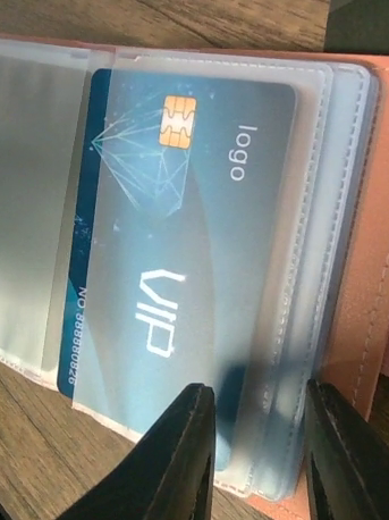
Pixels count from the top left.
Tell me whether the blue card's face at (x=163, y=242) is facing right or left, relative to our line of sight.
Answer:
left
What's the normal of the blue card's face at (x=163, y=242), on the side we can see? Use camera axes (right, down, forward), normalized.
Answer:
[-0.54, 0.09, -0.84]
